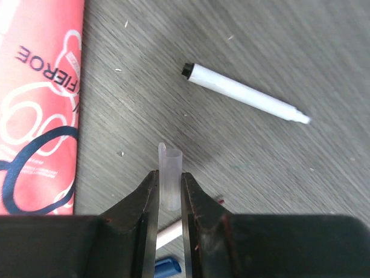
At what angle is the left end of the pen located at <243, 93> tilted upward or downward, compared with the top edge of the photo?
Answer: up by 23°
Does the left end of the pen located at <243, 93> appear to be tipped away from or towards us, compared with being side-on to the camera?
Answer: towards
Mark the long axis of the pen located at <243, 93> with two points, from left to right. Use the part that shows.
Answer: <183, 68> and <309, 122>
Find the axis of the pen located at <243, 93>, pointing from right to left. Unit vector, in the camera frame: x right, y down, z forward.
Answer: x=-0.92, y=-0.34, z=-0.20
